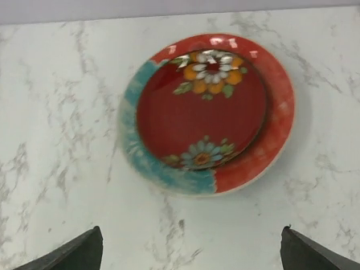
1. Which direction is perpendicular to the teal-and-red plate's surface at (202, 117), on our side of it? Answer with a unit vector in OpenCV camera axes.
x=-0.24, y=-0.41, z=-0.88
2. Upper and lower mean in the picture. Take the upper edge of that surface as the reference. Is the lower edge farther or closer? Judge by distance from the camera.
Closer
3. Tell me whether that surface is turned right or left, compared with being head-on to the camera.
Left
